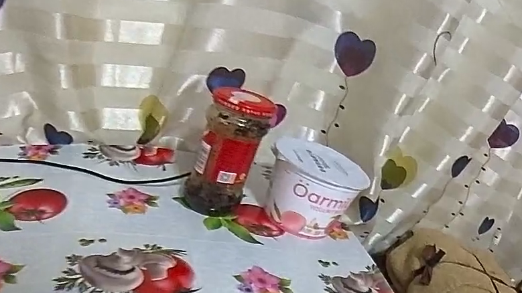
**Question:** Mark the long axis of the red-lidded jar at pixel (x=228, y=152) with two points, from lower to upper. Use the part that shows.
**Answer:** (x=206, y=214) and (x=252, y=91)

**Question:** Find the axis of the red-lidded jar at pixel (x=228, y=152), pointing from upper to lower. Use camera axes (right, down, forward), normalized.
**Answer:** [-0.34, 0.88, 0.34]

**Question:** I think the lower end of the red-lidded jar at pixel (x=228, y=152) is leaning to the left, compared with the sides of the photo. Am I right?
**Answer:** yes

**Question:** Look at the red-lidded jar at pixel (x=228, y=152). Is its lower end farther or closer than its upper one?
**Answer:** farther

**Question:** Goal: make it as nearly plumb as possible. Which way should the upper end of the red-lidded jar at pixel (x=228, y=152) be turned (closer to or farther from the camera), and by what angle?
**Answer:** turn it farther from the camera by 1 deg

